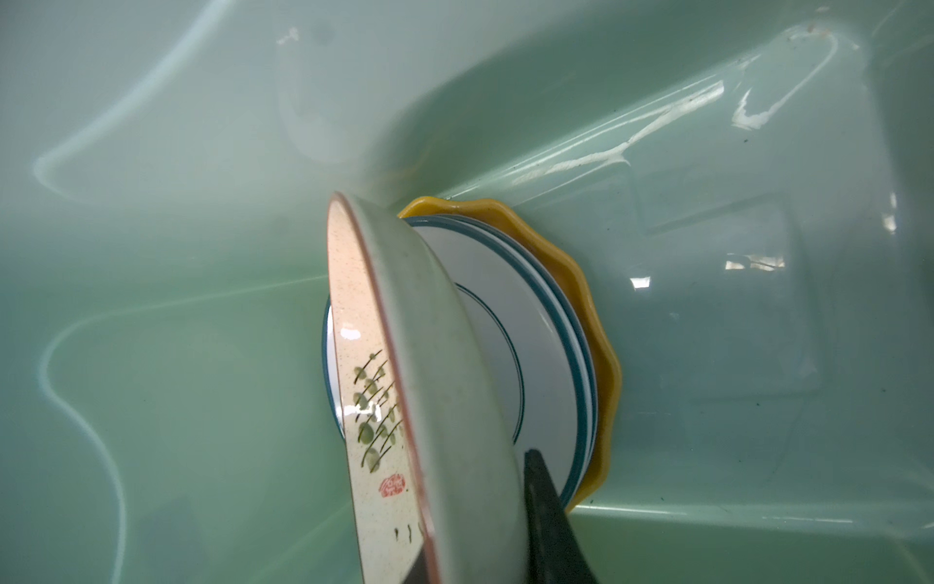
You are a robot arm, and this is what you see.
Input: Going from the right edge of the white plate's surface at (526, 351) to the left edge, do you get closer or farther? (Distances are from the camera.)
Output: Farther.
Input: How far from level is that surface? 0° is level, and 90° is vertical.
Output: 1 deg.
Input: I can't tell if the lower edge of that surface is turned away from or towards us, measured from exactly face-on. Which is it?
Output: Away from us.
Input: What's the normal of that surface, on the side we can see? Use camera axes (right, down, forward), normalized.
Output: [-0.52, 0.15, -0.84]
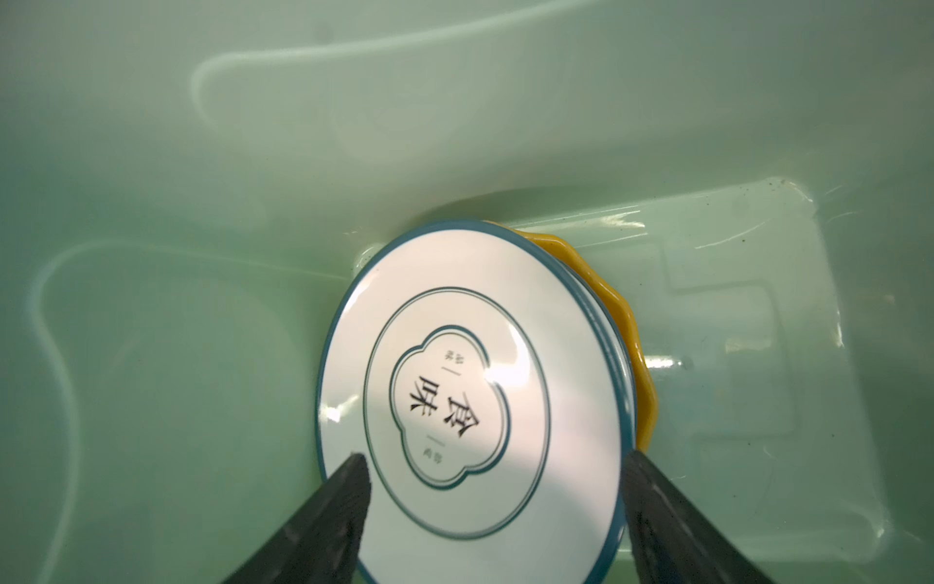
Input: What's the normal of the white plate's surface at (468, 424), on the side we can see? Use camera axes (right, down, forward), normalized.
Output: [-0.46, -0.07, -0.88]
